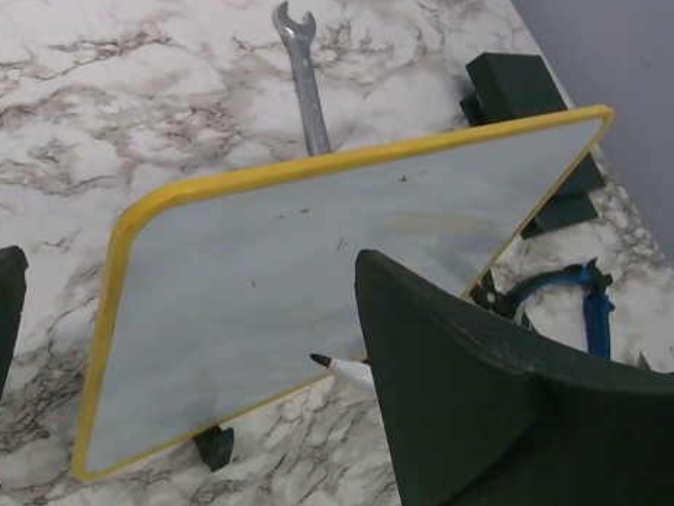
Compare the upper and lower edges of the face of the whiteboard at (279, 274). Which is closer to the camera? The upper edge.
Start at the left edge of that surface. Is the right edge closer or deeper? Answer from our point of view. Deeper.
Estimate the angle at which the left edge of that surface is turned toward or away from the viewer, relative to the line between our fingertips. Toward the viewer by 28°.
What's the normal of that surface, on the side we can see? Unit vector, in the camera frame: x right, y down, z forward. x=0.57, y=0.72, z=-0.40
